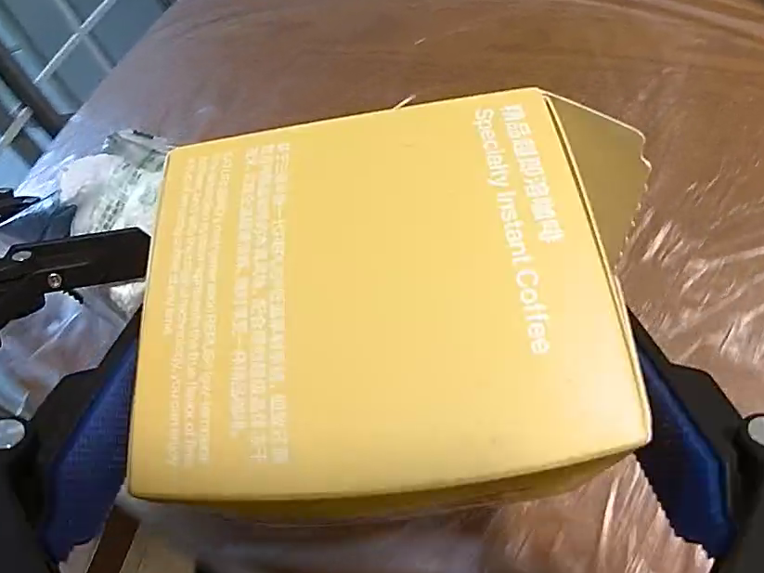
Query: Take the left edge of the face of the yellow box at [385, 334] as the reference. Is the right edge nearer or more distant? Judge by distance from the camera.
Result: nearer
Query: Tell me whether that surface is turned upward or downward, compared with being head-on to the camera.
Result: upward
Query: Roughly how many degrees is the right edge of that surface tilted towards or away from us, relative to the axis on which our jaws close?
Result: towards us by 9 degrees
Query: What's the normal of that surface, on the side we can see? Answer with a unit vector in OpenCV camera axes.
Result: (-0.16, -0.42, -0.89)
